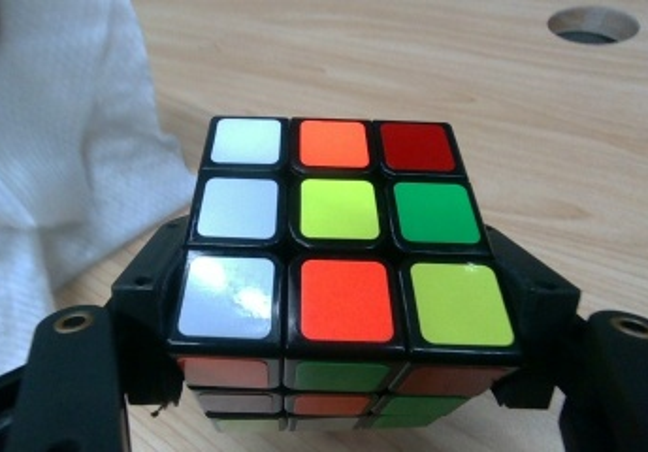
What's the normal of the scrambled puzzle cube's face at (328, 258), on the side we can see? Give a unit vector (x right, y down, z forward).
(0.08, -0.57, -0.82)
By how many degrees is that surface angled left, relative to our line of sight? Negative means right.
-6
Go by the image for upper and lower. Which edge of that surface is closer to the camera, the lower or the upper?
lower
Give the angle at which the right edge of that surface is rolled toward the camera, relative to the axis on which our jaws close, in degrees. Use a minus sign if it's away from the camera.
1
